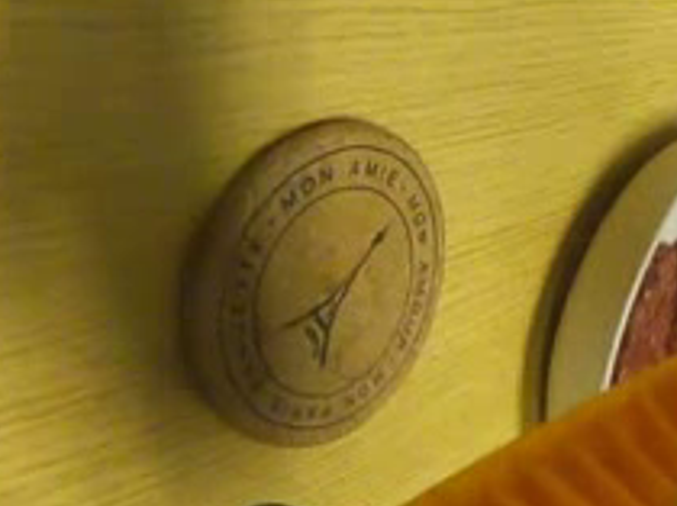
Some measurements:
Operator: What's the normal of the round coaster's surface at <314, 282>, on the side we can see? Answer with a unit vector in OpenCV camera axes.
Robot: (0.75, 0.25, -0.62)
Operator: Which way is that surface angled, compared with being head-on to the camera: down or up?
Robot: down
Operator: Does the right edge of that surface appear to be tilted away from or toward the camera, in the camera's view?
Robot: away
